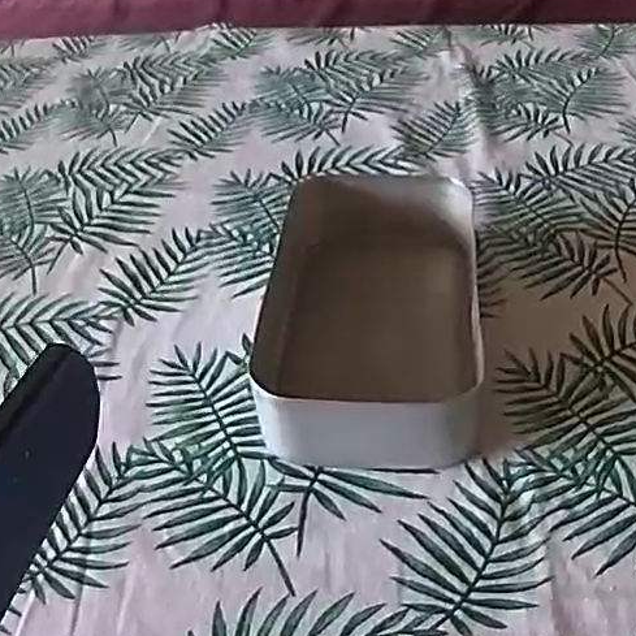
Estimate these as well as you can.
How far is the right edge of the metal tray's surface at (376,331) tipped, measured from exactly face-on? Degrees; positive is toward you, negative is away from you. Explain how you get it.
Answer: Normal (right, down, forward): [-0.07, -0.73, -0.68]
Result: 2
